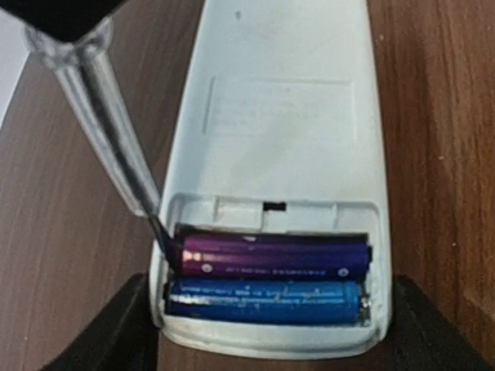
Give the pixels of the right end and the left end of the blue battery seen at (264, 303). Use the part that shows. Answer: (361, 301) and (167, 298)
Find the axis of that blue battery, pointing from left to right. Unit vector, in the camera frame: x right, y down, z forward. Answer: x=1.00, y=0.01, z=-0.06
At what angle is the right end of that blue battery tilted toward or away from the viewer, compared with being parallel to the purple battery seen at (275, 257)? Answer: 0 degrees
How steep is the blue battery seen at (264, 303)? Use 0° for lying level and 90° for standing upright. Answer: 38 degrees
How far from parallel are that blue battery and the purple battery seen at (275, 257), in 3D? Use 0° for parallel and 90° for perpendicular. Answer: 3 degrees
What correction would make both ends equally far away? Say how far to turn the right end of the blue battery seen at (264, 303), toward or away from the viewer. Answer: turn it away from the viewer by 1 degree
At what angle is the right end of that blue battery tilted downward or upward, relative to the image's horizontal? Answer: down by 1 degree
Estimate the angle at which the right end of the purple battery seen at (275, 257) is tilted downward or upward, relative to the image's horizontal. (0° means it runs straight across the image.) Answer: down by 3 degrees
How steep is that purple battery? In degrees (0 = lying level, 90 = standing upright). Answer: 38 degrees
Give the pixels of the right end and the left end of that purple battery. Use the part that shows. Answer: (370, 260) and (180, 249)
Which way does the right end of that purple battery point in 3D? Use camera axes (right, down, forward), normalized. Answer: x=0.99, y=0.06, z=-0.08
